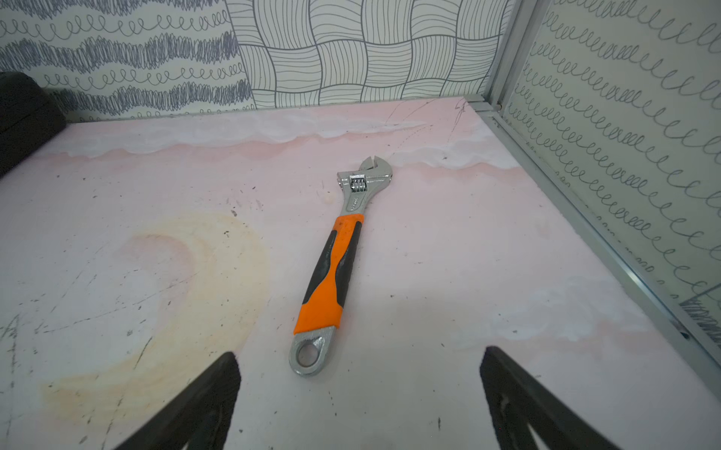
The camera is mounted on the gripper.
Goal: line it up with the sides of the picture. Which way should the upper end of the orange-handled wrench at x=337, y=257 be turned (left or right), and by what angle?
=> turn it 18° left
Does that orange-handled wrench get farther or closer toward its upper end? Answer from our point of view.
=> farther
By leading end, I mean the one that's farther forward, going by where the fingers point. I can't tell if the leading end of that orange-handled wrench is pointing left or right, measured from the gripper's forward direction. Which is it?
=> right
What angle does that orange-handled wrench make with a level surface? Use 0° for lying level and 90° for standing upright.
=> 1°
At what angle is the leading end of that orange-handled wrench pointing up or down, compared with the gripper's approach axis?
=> 21° up
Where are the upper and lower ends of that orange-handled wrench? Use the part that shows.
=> x=370, y=153 and x=300, y=374
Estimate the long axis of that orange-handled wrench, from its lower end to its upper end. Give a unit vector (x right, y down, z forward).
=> (0.22, -0.73, 0.64)
